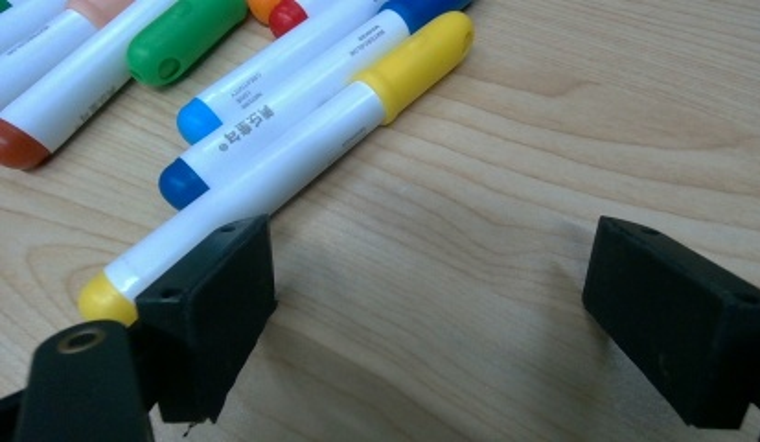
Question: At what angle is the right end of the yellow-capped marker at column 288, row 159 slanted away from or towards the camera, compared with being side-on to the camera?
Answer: 17° away

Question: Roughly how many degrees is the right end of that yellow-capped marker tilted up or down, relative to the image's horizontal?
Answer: 36° up

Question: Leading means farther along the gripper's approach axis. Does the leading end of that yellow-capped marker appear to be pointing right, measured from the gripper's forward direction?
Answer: Yes

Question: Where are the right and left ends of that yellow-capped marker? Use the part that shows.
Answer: column 471, row 24 and column 82, row 312

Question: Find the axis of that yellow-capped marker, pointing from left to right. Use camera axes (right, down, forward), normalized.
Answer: x=0.72, y=-0.63, z=0.30

